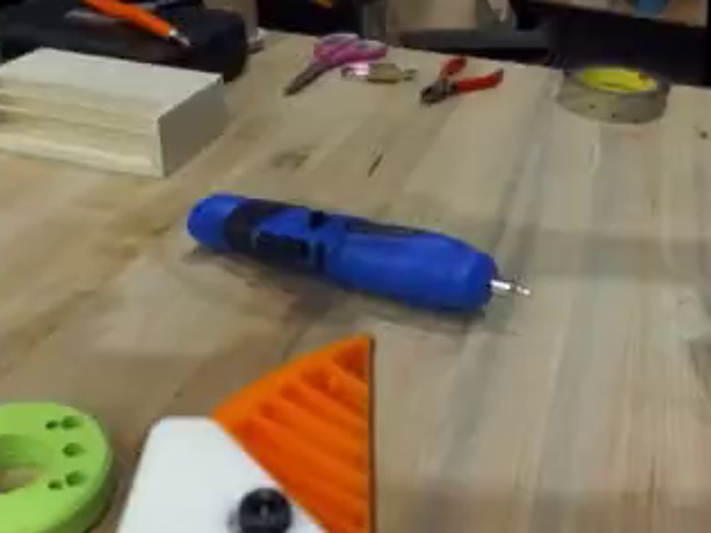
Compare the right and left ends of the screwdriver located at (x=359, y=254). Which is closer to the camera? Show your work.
Ends: right (x=528, y=296); left (x=190, y=212)
Axis, left to right (right, down, forward): (0.90, 0.23, -0.36)
Result: right
